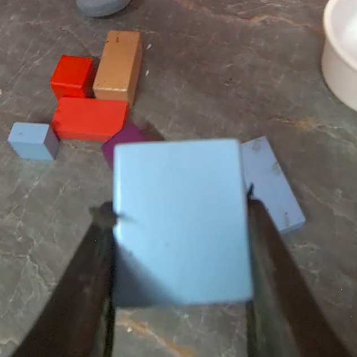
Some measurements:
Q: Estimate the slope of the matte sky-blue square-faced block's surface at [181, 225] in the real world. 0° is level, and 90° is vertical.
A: 21°
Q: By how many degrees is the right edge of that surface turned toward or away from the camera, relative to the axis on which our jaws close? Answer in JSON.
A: {"direction": "away", "degrees": 1}
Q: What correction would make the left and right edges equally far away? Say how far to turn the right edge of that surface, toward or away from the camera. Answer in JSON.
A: {"turn": "toward", "degrees": 2}
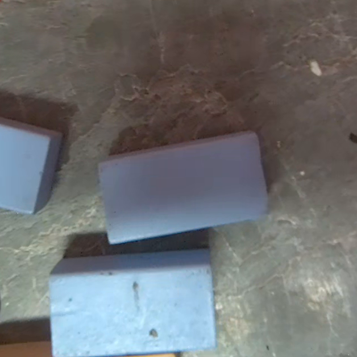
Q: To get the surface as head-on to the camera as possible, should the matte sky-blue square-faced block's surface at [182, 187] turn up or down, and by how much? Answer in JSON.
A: {"turn": "up", "degrees": 11}
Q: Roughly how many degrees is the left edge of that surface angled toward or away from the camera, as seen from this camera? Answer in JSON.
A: {"direction": "none", "degrees": 0}
